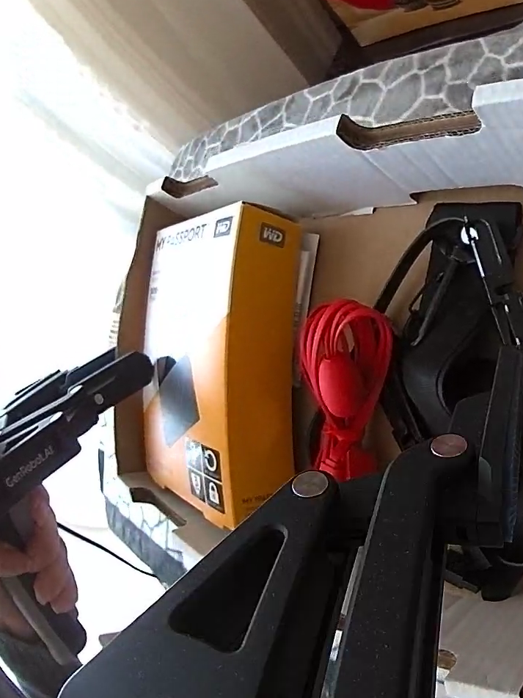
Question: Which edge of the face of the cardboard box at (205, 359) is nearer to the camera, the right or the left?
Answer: the right edge

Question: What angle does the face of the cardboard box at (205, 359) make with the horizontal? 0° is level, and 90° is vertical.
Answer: 9 degrees

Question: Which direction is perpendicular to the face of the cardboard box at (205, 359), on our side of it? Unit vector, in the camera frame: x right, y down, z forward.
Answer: x=-0.78, y=-0.09, z=-0.62

